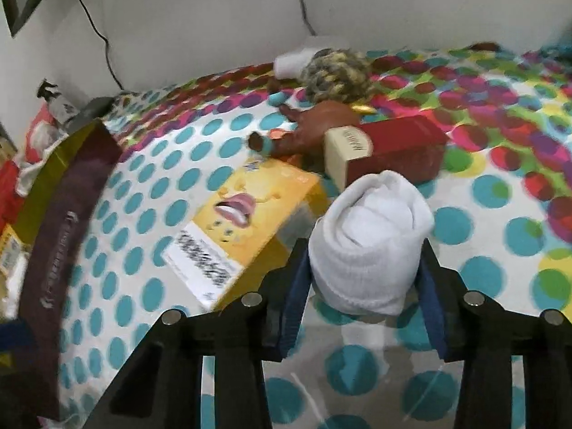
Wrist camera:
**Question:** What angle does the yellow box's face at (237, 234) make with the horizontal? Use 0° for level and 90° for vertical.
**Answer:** 1°

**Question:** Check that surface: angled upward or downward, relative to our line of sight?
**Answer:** up

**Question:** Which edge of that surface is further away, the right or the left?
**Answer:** left

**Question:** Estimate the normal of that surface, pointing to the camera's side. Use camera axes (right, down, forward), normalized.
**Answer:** [-0.33, -0.54, -0.78]

